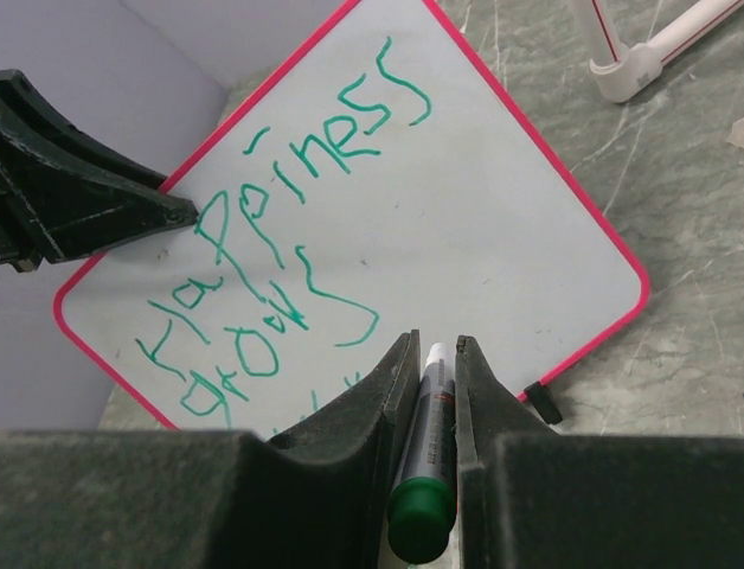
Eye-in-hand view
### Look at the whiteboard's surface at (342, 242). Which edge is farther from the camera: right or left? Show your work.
Normal (right, down, forward): (-0.19, 0.29, -0.94)
Result: The left edge

